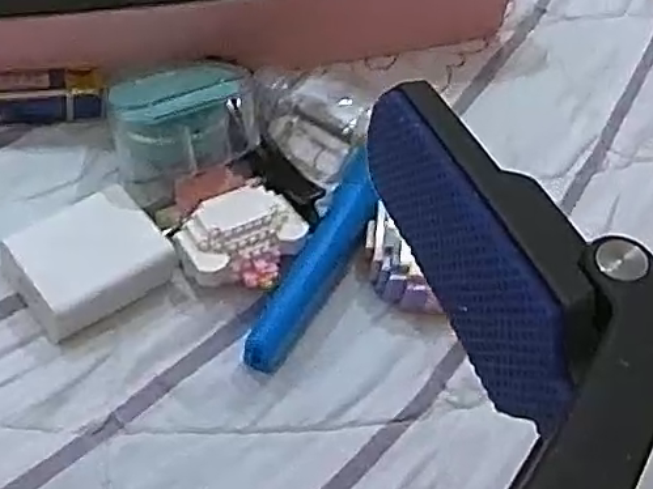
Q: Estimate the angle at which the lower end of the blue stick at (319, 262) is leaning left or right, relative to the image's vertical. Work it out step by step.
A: Ends: lower (251, 370); upper (381, 149)
Result: left by 30 degrees
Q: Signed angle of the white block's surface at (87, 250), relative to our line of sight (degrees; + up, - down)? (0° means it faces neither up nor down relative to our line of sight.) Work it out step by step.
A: Normal (right, down, forward): (0.22, -0.53, -0.82)
Result: 32
